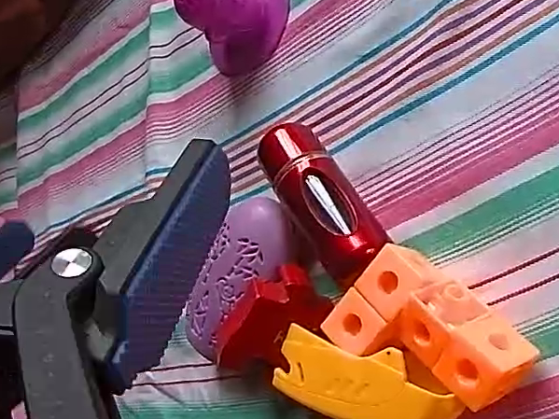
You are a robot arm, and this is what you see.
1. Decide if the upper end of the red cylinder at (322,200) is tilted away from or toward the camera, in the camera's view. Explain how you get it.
Ends: upper (277,124); lower (369,275)
Axis, lower to upper (right, down, forward): [-0.41, -0.78, 0.48]
Result: Away from the camera
